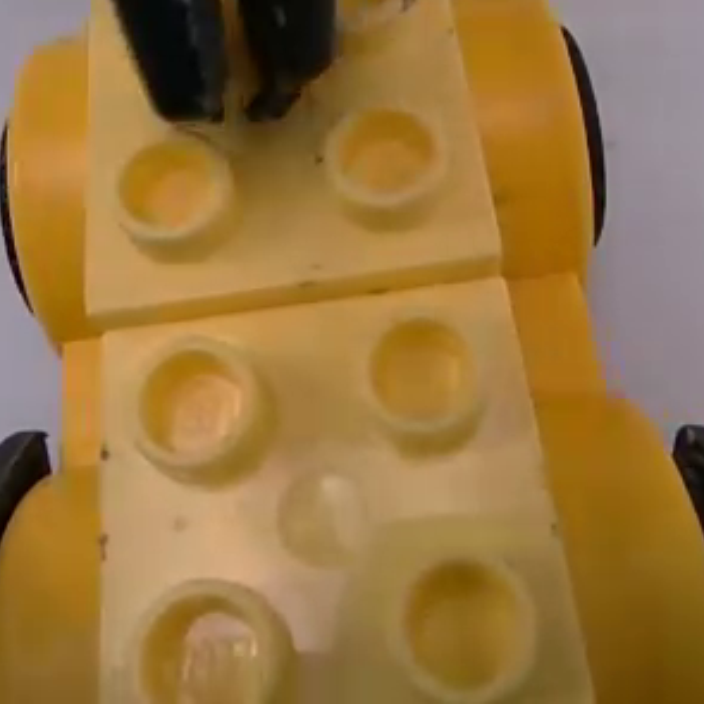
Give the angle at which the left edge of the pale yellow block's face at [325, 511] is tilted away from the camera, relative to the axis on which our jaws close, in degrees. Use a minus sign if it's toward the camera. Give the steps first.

Normal (right, down, forward): x=-0.08, y=-0.24, z=-0.97
Line between the fingertips: x=1.00, y=-0.01, z=-0.02
Result: 3

